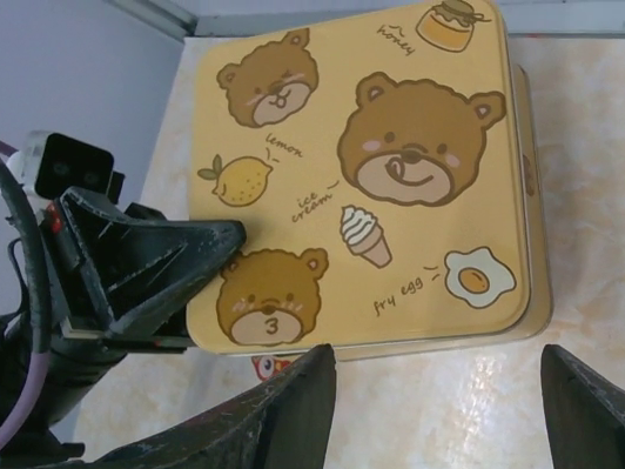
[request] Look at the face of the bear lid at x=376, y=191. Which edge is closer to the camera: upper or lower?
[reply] Lower.
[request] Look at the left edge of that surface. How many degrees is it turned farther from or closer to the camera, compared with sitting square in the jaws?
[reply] Farther by 14°.
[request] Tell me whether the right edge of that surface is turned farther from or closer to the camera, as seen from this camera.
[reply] Closer.
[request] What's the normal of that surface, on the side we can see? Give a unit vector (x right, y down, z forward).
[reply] x=-0.47, y=-0.20, z=-0.86
